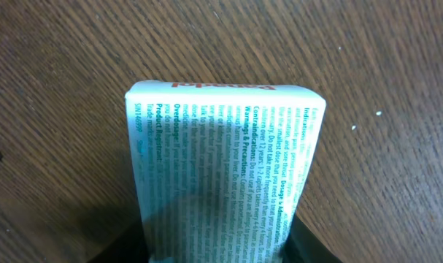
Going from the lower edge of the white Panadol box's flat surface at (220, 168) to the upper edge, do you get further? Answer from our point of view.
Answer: no
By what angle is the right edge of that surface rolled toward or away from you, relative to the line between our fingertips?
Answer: 0°
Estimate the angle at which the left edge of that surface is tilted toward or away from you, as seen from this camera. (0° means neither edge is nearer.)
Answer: 3° toward
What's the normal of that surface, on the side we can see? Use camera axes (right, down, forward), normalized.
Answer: [0.05, 0.32, -0.95]
